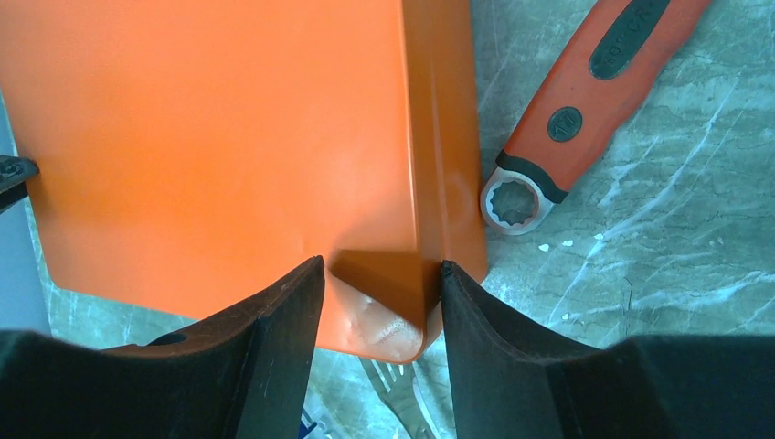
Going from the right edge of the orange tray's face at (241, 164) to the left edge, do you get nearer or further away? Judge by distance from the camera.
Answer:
further away
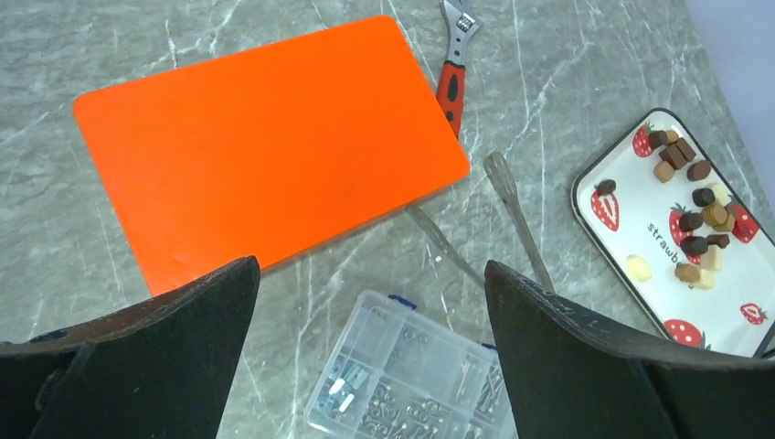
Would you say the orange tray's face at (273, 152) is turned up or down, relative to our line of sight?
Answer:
up
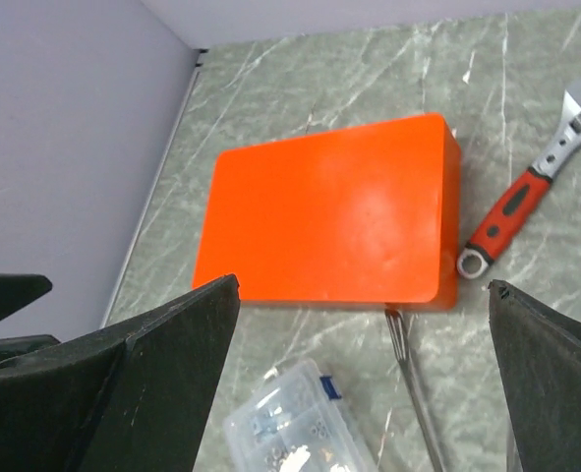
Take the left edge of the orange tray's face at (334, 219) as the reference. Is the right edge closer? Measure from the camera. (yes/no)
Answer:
yes
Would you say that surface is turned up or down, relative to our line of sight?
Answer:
up
